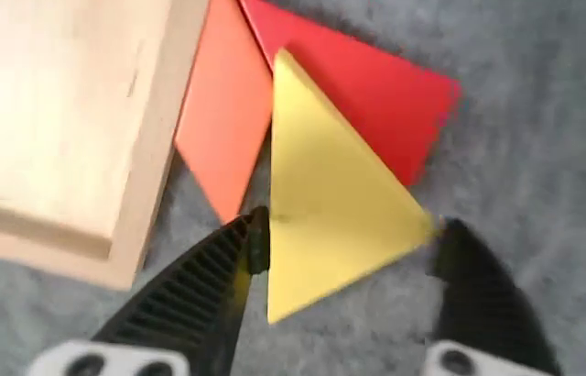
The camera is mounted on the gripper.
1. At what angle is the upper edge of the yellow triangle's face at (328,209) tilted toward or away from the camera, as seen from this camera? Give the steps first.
Normal (right, down, forward): (-0.26, 0.49, -0.83)
Result: Toward the camera by 33°.
